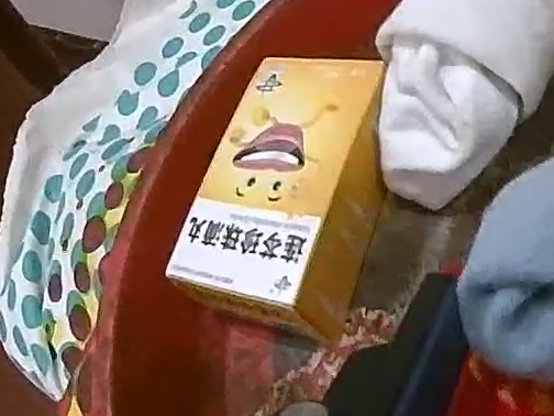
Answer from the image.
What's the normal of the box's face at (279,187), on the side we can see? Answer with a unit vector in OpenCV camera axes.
x=-0.47, y=-0.49, z=-0.73
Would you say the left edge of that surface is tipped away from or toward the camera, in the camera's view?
away
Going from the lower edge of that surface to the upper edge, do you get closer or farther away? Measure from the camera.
farther away
